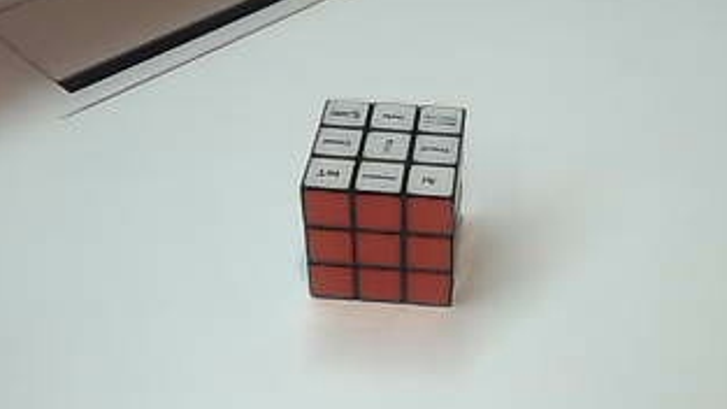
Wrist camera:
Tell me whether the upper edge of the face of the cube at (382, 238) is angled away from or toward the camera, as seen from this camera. toward
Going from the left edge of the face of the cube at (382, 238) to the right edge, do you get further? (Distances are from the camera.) nope
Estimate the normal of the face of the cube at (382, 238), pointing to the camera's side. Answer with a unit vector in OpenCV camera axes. [-0.13, 0.65, -0.75]
